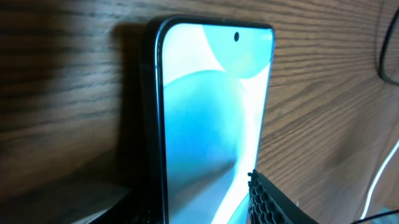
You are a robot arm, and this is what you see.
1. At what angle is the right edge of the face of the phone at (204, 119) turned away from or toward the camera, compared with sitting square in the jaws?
40° away from the camera
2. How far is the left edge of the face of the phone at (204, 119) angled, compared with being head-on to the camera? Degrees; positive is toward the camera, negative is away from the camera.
43
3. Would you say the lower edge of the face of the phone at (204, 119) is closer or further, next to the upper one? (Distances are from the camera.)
further
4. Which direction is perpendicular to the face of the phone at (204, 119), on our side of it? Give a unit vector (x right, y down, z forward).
[0.63, 0.27, -0.73]
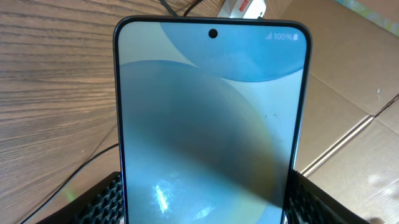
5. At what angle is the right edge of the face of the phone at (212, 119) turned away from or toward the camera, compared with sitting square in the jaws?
0°
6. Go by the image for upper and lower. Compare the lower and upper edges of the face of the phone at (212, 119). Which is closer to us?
the upper edge
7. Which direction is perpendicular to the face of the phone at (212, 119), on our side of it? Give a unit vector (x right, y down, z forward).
[-0.01, 0.26, -0.97]
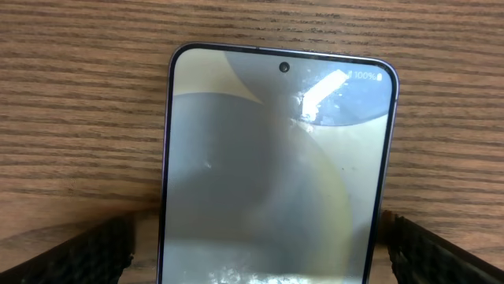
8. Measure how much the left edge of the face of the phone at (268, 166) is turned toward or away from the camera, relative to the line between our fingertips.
1° away from the camera
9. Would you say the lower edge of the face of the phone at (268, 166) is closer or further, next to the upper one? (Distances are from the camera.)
further
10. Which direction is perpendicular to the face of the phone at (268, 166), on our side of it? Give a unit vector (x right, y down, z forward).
[-0.02, 0.12, -0.99]
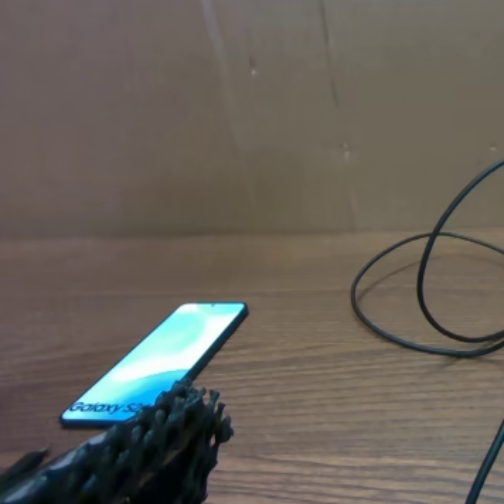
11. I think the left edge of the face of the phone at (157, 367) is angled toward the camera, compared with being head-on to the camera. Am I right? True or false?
false
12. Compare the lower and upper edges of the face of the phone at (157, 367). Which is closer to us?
the lower edge
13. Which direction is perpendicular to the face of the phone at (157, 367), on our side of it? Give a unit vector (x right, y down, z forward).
[-0.23, -0.89, -0.38]
